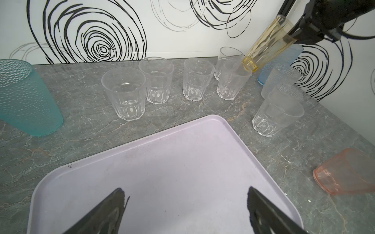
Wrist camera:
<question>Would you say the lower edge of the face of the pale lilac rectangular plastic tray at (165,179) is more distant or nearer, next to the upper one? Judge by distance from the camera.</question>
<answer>Nearer</answer>
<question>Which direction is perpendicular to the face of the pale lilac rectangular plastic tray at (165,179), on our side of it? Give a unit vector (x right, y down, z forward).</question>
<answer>x=0.17, y=-0.65, z=-0.74</answer>
